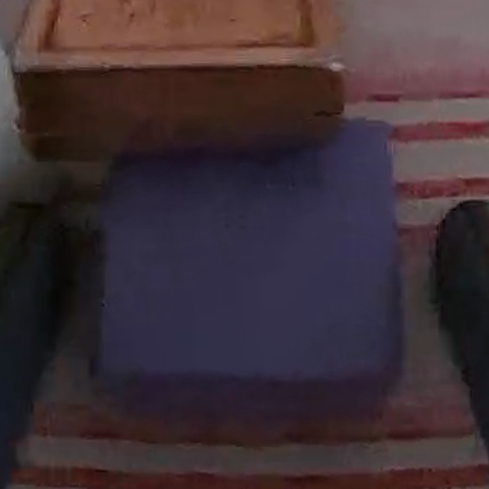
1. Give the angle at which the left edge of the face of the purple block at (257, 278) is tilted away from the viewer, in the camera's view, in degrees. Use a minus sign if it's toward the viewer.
1
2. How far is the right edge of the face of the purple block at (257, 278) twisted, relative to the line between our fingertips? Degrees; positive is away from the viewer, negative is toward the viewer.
-2
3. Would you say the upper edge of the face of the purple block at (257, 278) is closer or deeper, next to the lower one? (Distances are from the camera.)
Deeper
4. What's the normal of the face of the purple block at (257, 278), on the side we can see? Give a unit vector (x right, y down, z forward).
(-0.04, -0.35, -0.94)
